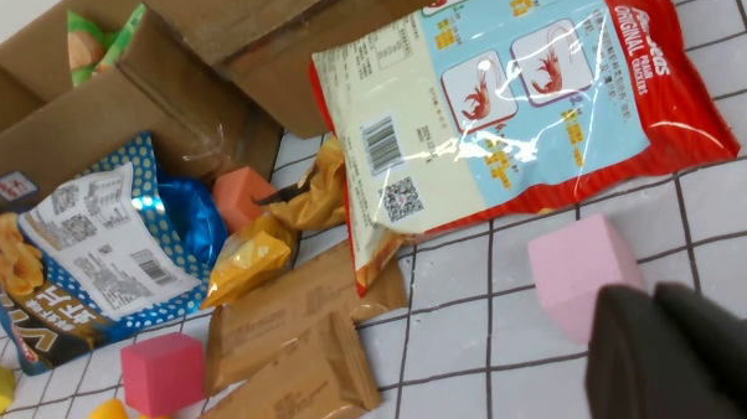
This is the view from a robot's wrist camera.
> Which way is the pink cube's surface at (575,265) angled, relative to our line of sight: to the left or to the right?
Left.
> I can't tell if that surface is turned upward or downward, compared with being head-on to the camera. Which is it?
Up.
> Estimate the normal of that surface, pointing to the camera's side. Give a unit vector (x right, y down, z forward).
[-0.55, -0.55, -0.64]
